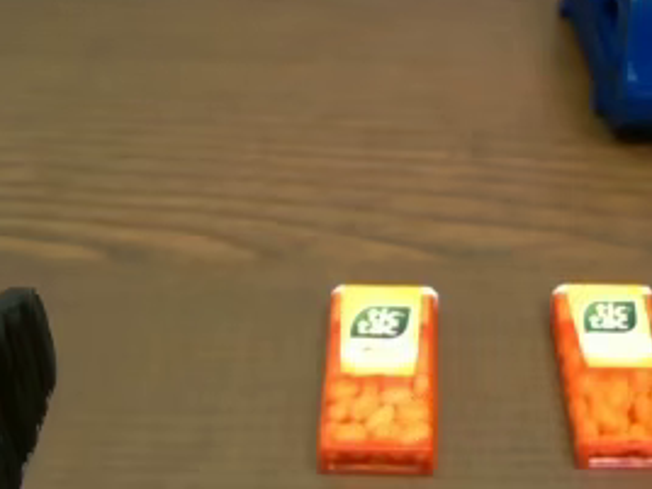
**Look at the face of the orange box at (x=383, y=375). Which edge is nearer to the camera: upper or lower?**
the lower edge

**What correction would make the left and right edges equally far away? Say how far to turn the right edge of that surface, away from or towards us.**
turn it away from us by 1 degree

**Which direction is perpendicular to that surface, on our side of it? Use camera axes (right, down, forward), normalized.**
(-0.05, -0.66, -0.75)

